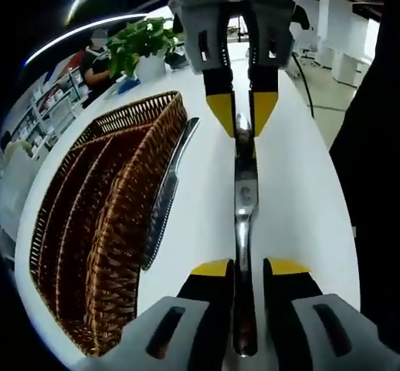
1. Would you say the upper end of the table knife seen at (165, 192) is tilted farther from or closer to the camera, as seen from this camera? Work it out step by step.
Ends: upper (194, 116); lower (148, 272)
Axis, lower to upper (right, down, forward): (0.17, -0.82, 0.54)
Result: farther from the camera
